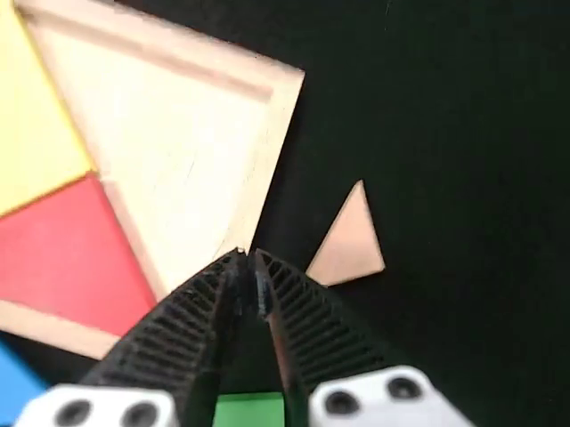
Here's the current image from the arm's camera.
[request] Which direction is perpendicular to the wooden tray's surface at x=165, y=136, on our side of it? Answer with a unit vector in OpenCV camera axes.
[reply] x=0.09, y=-0.05, z=-0.99
